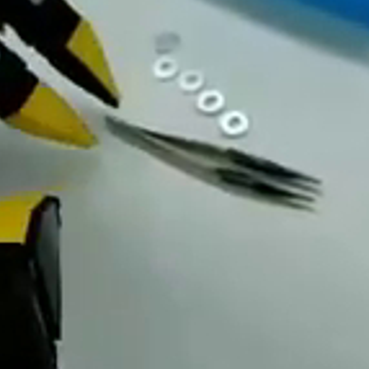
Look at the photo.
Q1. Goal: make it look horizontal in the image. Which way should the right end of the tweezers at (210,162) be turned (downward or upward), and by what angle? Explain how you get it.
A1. Ends: right (320,196); left (102,122)
Result: turn it 19° up

